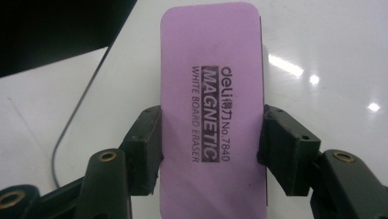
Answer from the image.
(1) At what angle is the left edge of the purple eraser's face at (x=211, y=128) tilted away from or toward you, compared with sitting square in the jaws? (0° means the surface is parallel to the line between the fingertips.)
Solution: 6 degrees away from me
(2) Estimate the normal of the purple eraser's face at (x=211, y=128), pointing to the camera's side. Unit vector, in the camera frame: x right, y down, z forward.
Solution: [-0.09, 0.04, -0.99]
